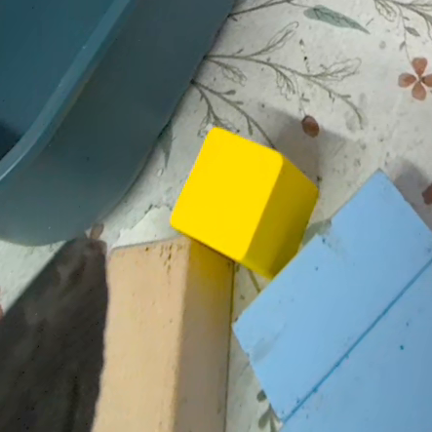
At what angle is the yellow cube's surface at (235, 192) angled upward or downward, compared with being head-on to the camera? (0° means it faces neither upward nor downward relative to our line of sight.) up by 19°
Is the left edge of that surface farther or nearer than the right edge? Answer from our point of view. farther
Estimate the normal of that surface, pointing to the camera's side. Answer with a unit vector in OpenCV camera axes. (-0.45, -0.27, -0.85)
